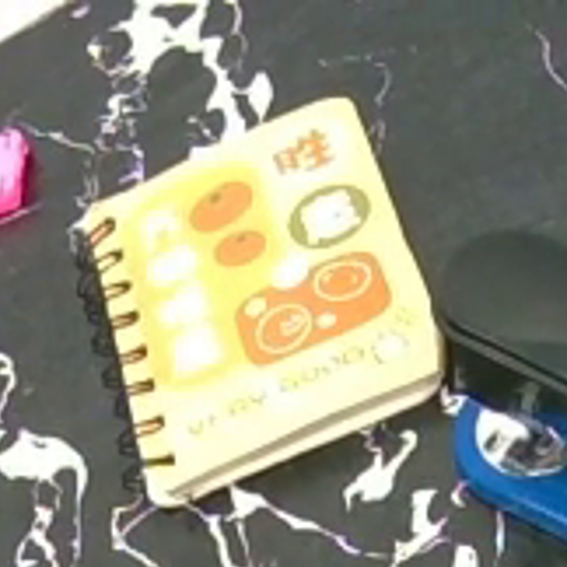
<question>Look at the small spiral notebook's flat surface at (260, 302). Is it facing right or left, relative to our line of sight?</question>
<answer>Left</answer>
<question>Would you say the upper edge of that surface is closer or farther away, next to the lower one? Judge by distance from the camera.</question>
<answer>Farther away</answer>
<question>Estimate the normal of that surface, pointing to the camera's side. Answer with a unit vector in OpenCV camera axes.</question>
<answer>(-0.32, -0.64, -0.70)</answer>
